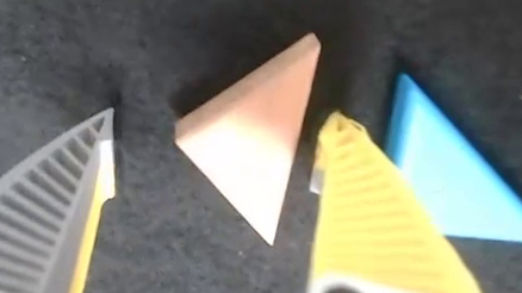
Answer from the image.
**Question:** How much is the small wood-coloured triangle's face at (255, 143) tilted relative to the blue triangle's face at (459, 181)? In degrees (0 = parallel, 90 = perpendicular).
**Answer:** 4 deg

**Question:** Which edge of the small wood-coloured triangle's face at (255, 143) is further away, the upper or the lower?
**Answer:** lower

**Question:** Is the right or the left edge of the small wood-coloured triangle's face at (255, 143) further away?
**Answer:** right

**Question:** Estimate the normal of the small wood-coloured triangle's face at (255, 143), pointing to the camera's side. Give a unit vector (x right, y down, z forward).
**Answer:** [0.19, 0.55, -0.81]

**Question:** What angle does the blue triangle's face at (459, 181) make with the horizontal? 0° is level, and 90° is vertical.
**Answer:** 3 deg

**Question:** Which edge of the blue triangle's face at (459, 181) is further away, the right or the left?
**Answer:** right

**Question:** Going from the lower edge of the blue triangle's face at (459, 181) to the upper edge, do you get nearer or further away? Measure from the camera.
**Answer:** nearer

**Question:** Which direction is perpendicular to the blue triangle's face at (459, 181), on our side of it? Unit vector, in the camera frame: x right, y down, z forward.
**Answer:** [0.13, 0.53, -0.84]

